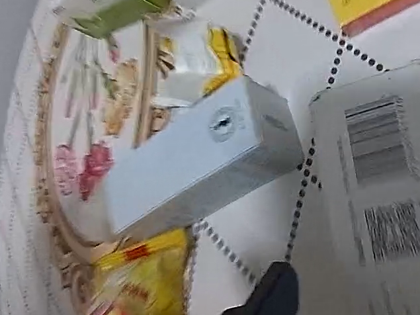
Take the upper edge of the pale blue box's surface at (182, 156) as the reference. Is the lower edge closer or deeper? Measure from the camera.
closer

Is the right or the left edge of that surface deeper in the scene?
the left edge

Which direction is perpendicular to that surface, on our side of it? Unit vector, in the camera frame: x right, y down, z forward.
(-0.65, -0.17, -0.74)

